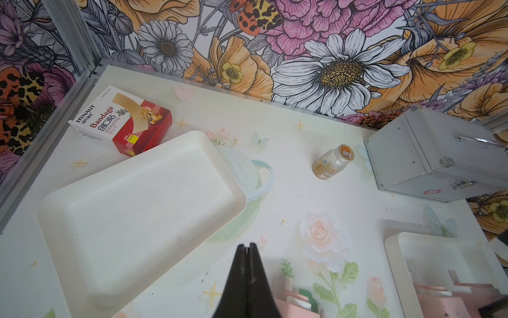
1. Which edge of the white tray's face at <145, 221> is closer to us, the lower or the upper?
Lower.
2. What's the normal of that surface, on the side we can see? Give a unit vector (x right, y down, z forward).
x=0.29, y=-0.46, z=-0.84
